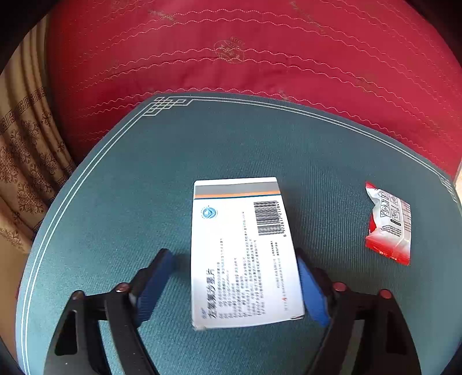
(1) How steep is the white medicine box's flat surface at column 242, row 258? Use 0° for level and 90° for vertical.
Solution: 1°
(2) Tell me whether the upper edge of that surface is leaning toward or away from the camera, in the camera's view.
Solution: away from the camera
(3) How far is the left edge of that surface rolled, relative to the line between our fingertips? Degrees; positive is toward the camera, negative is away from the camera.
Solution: -1
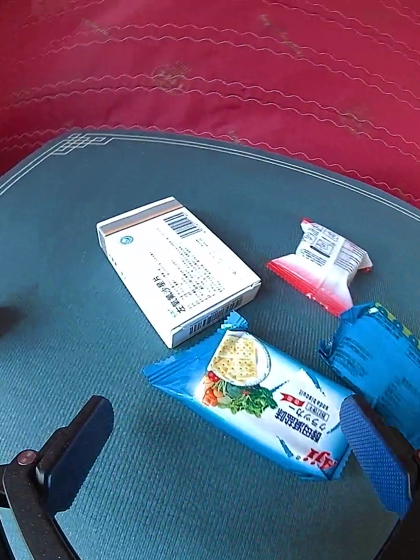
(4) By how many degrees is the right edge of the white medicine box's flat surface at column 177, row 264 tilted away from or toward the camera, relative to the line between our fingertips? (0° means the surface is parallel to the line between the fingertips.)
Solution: 8° away from the camera
